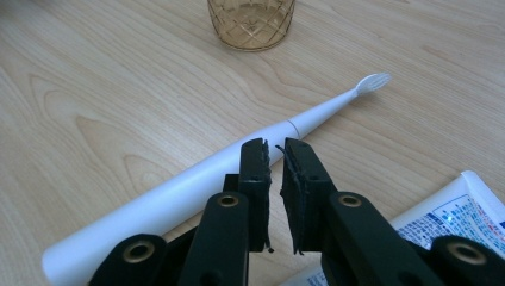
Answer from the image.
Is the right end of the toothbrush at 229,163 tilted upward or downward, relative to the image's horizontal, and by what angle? up by 30°
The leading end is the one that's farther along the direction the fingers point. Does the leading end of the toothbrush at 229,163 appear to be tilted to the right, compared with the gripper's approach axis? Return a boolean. true
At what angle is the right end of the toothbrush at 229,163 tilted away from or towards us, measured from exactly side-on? away by 14°
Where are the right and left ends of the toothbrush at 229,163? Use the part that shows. 387,72 and 42,271
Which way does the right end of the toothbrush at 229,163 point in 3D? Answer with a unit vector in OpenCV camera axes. x=0.84, y=-0.47, z=0.27
